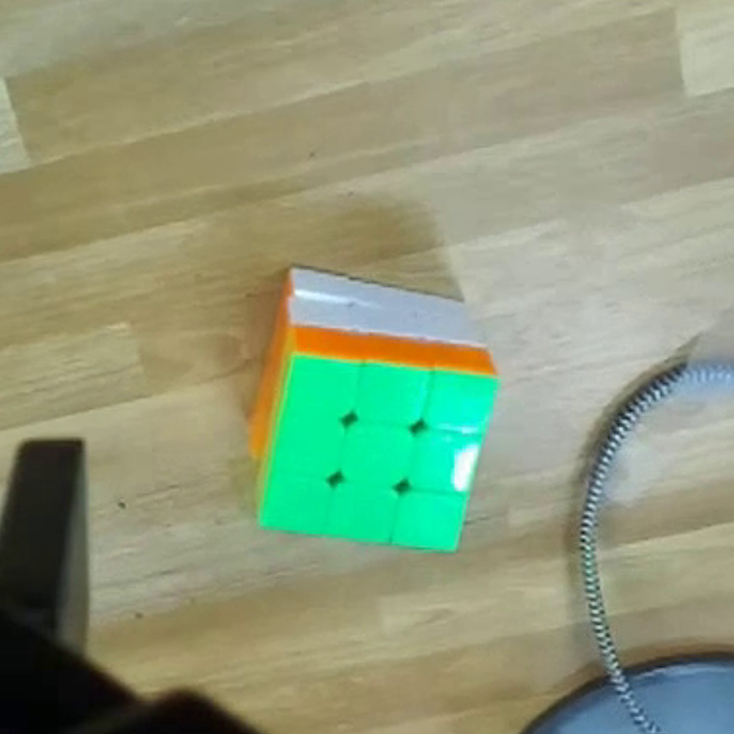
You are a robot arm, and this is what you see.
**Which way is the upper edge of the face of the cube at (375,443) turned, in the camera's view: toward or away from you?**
Toward me

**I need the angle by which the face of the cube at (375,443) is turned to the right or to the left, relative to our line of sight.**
9 degrees to the right

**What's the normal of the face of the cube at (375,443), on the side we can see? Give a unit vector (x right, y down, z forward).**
x=0.14, y=0.37, z=-0.92

